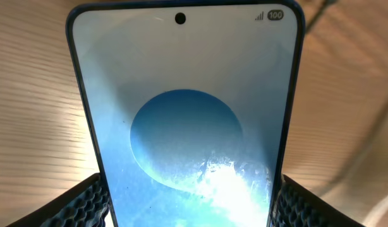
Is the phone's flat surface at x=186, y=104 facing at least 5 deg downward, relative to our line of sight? Yep.
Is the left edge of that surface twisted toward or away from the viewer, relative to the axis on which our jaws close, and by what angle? 0 deg.
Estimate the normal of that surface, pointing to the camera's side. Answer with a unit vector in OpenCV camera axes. [0.01, 0.34, -0.94]
